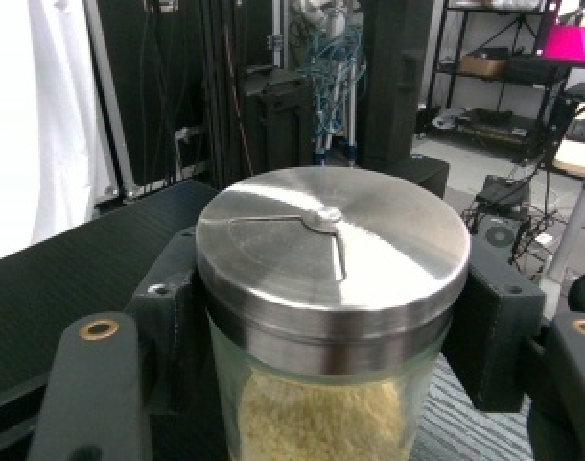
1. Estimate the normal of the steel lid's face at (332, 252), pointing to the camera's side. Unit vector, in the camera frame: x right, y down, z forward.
[0.02, -0.83, -0.56]
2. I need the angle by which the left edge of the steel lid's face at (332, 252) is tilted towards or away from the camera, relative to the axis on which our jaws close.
0°
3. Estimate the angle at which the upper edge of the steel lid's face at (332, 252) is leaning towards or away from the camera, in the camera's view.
Away from the camera by 53°
